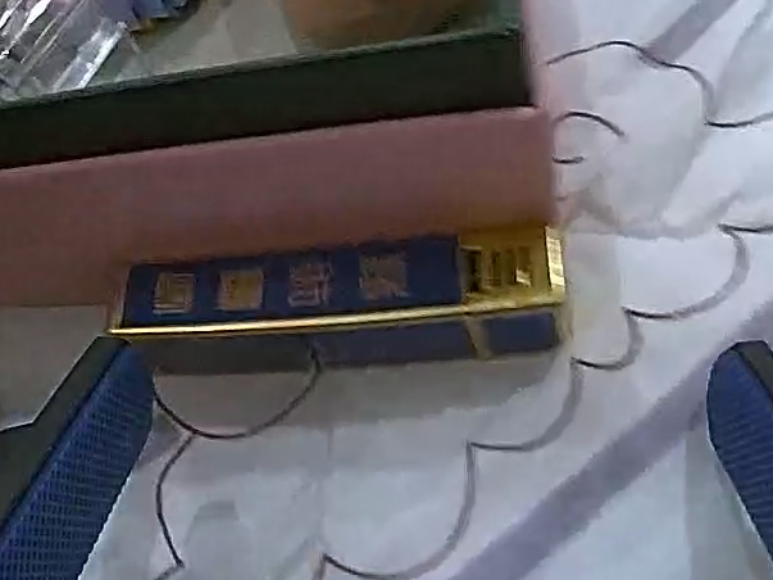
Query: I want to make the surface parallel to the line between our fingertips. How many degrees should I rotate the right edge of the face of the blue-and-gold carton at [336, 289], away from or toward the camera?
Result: Turn it away from the camera by 10 degrees
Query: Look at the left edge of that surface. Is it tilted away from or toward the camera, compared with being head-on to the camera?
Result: Away
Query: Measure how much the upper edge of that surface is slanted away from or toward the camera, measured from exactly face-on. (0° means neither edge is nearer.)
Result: Away by 21 degrees
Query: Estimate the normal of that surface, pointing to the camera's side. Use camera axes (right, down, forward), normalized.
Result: (-0.21, -0.35, -0.91)
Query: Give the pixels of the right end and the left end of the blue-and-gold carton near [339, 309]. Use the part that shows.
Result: [565, 283] and [114, 326]
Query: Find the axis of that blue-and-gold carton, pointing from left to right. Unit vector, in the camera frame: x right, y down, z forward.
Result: (0.98, -0.11, -0.19)
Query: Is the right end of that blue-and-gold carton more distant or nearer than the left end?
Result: Nearer
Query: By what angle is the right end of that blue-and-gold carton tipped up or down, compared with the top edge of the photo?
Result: Up by 5 degrees
